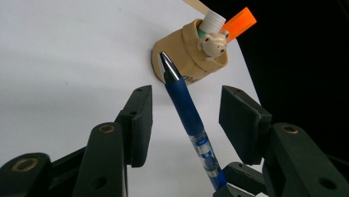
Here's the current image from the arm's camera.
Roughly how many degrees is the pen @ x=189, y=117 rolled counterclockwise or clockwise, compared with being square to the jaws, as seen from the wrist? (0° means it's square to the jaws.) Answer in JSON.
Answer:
{"direction": "counterclockwise", "degrees": 23}
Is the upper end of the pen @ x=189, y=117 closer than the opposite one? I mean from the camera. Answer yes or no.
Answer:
Yes
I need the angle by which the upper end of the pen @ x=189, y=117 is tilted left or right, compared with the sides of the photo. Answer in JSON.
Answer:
{"direction": "left", "degrees": 24}
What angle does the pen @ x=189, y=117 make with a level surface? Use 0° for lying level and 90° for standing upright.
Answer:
11 degrees
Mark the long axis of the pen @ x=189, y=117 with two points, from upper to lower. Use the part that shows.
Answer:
x=161, y=52 and x=220, y=188
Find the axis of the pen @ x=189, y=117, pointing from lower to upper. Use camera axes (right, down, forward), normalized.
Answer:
(-0.39, -0.88, -0.28)
